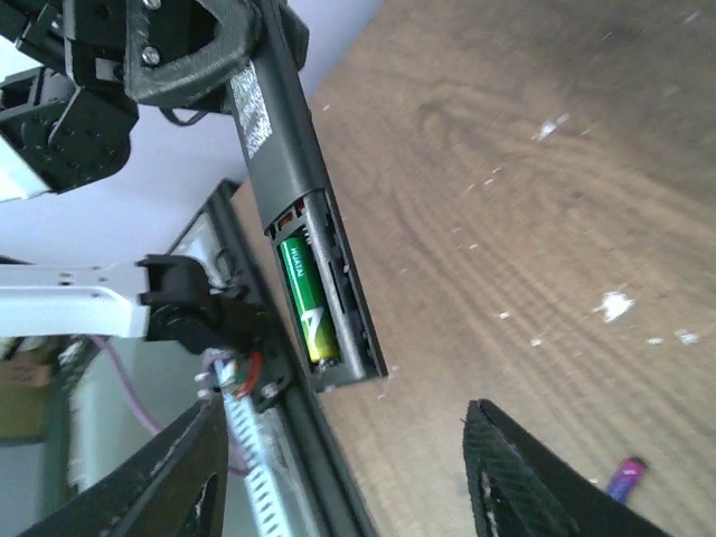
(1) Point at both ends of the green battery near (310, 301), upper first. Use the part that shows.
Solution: (291, 237) and (329, 366)
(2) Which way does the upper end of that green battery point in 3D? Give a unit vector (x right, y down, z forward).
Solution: (-0.31, -0.92, 0.25)
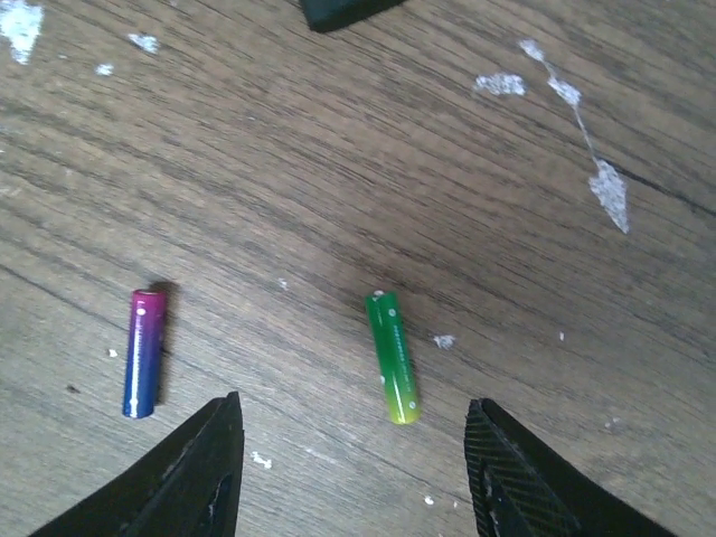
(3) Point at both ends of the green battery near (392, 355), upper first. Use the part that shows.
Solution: (379, 290) and (406, 423)
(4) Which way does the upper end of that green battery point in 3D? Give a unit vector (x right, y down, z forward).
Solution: (-0.20, -0.98, -0.06)
